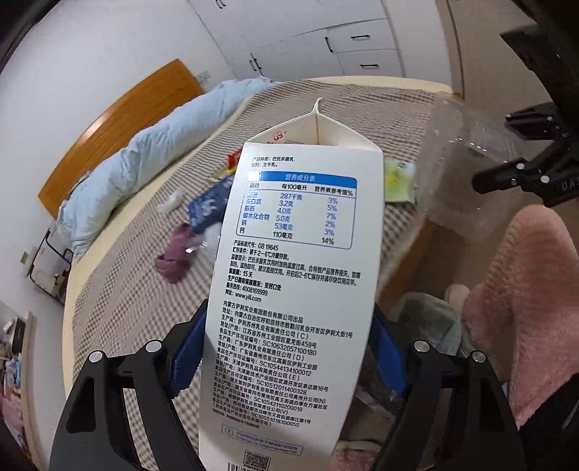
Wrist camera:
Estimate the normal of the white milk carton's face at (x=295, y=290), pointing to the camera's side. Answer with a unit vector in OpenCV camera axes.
[-0.19, -0.24, -0.95]
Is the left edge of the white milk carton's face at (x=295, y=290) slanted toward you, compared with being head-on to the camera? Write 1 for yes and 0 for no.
0
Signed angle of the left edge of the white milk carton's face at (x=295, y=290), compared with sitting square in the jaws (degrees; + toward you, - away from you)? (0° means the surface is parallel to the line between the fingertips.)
-12
